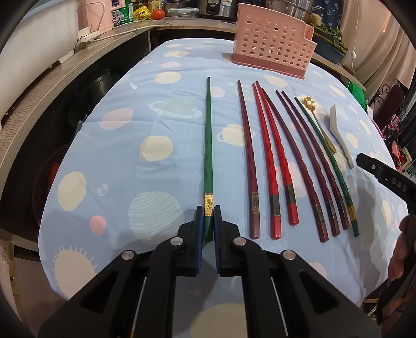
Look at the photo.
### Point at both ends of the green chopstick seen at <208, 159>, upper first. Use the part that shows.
<208, 77> and <208, 242>

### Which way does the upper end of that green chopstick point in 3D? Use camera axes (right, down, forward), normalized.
x=0.00, y=-0.85, z=0.52

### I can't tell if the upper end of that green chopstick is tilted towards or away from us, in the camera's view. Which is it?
Away.

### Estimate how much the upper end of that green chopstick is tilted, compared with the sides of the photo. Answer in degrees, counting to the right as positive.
0

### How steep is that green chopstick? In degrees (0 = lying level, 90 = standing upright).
1 degree.

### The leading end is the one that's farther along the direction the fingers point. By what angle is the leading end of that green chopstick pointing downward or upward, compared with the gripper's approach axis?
43 degrees up.

